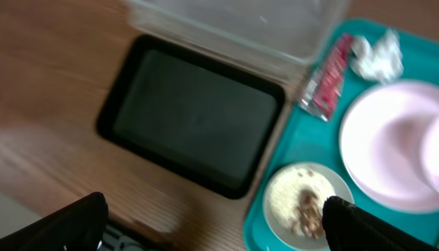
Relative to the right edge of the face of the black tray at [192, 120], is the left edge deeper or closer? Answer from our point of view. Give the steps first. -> Normal (right, down, forward): [-0.11, -0.08, -0.99]
Result: deeper
